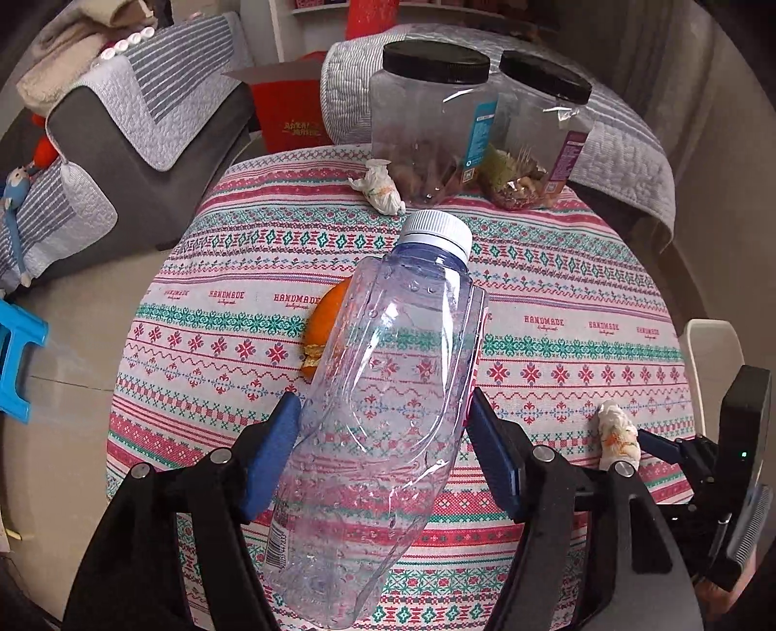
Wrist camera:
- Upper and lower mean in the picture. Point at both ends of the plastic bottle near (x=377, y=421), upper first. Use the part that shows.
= (x=447, y=213) and (x=299, y=619)
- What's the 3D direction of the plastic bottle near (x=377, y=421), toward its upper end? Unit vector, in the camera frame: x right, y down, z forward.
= [0.33, -0.92, 0.20]
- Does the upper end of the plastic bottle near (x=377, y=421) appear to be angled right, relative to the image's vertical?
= Yes
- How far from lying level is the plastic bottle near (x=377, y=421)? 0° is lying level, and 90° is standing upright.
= 13 degrees
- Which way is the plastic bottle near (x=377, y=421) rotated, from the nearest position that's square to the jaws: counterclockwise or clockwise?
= Clockwise
